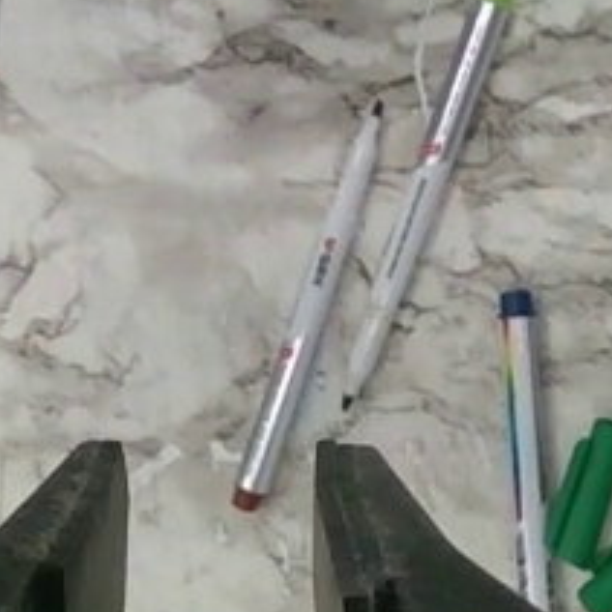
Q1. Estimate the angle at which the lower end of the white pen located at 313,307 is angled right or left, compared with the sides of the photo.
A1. left by 19 degrees

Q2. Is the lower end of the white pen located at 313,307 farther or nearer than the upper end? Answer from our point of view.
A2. farther

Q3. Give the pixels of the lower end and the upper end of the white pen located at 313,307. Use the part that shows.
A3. 244,510 and 382,104

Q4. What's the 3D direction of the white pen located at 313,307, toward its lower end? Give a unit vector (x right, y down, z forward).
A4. x=-0.32, y=0.94, z=0.15

